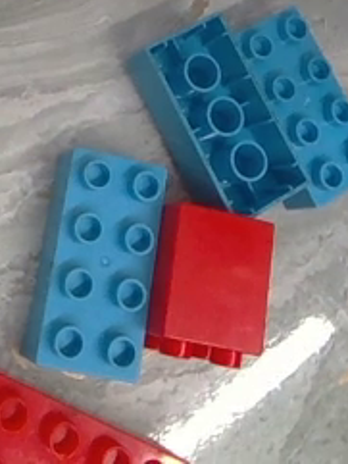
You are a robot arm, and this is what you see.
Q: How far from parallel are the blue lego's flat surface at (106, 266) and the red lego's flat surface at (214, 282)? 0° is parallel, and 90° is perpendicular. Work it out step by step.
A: Normal (right, down, forward): x=0.38, y=-0.04, z=-0.93
Other normal: x=0.38, y=-0.02, z=-0.92
Result: 1°
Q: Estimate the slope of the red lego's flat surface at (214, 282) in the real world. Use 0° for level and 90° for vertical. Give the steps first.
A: Normal (right, down, forward): x=0.38, y=-0.02, z=-0.92
Up: x=0.39, y=-0.02, z=-0.92
Result: 1°
